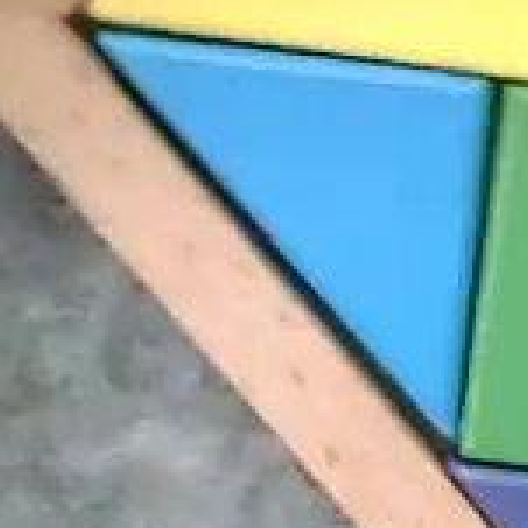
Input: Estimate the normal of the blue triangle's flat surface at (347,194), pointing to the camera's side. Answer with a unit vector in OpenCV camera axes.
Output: (-0.16, 0.21, -0.96)
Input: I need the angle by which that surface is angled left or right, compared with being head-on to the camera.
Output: 6° left
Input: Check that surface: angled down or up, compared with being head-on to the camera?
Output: Down
